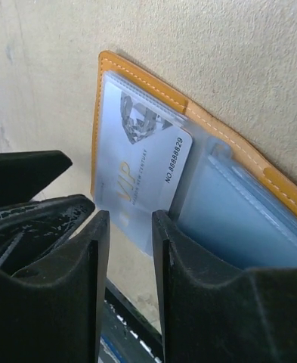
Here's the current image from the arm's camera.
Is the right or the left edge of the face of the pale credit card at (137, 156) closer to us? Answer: Right
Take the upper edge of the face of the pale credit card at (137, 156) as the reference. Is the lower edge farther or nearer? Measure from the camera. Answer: Farther
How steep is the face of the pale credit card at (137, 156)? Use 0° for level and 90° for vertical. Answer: 4°
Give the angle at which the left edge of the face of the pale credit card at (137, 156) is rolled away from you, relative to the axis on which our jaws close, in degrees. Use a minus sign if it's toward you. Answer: 49
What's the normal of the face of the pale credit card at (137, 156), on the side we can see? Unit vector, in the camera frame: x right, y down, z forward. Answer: x=-0.73, y=0.35, z=-0.59
